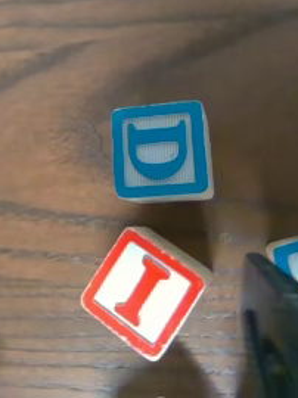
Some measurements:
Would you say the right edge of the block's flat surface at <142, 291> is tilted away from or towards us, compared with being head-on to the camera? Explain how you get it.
Normal (right, down, forward): (-0.18, -0.05, -0.98)
Result: towards

